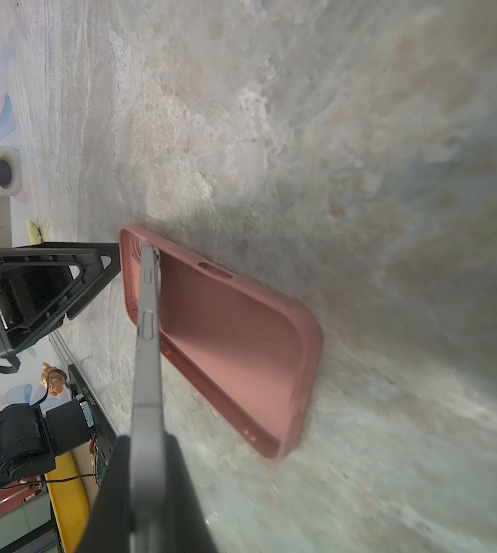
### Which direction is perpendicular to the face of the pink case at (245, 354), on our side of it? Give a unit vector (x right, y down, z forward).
(-0.69, 0.22, -0.69)

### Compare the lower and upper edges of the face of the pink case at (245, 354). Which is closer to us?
upper

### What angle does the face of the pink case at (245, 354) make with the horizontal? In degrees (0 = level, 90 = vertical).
1 degree

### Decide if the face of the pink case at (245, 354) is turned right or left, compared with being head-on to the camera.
left

